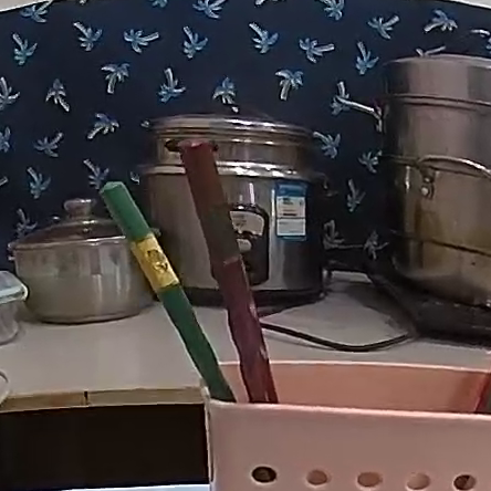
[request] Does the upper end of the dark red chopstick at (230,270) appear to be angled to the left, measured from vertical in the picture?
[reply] yes
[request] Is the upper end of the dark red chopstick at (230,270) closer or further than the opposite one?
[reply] closer
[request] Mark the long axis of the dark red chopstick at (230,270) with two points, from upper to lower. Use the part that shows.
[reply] (189,139) and (263,404)
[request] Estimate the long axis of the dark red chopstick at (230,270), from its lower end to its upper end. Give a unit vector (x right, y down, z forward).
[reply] [-0.19, -0.87, -0.46]
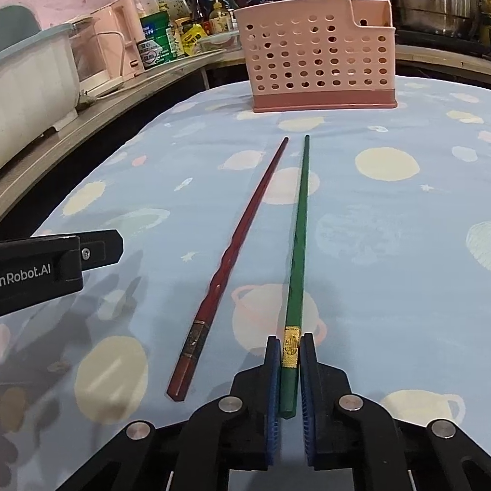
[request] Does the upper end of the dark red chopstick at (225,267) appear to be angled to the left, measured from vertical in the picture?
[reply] no
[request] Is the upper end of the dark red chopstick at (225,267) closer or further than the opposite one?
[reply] further
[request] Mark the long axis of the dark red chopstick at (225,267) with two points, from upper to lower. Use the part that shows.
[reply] (287,137) and (173,400)
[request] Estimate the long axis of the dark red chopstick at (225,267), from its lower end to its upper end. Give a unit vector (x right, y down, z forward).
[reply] [0.29, -0.70, 0.65]
